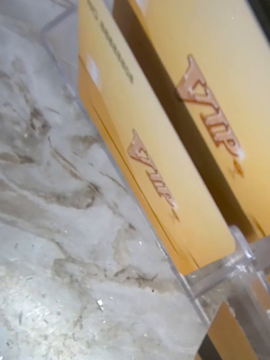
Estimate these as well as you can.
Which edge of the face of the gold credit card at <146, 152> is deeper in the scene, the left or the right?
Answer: the left edge
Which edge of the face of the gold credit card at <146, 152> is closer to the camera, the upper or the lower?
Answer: the upper edge
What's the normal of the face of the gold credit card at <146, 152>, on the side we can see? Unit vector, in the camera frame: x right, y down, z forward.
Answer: [-0.86, 0.38, -0.34]
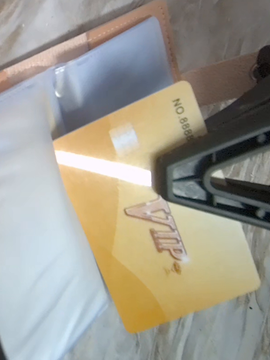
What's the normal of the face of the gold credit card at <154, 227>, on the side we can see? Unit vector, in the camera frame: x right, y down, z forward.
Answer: [0.38, 0.36, -0.85]
